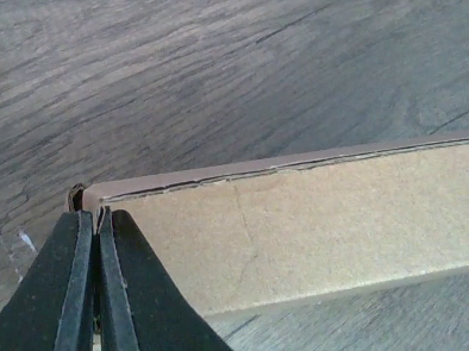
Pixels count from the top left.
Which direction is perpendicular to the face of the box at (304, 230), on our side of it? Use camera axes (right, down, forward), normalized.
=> x=0.41, y=-0.15, z=-0.90
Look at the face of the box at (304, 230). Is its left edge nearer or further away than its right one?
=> nearer
